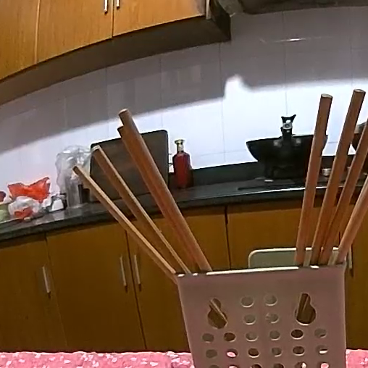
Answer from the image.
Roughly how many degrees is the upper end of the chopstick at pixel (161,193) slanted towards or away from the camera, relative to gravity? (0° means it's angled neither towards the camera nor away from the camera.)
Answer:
13° towards
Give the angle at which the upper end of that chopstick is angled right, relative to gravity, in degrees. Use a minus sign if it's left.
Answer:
-23
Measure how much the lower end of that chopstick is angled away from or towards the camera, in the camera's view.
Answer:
14° away
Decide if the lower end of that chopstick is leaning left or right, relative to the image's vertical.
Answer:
right
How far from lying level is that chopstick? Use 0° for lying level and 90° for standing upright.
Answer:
65°
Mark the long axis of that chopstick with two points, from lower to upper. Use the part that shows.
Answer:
(206,273) and (119,112)
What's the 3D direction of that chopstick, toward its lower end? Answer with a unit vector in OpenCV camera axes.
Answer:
[0.46, 0.85, 0.24]
